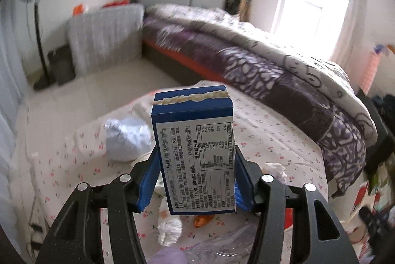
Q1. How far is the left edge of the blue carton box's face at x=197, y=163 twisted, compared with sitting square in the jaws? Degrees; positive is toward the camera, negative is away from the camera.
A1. -3

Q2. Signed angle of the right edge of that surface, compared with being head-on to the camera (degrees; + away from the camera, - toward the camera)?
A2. -3

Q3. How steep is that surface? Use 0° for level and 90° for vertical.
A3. 55°.

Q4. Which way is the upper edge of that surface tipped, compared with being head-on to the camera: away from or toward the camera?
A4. Toward.

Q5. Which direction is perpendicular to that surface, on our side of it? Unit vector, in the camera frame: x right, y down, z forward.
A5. [-0.04, 0.24, -0.97]

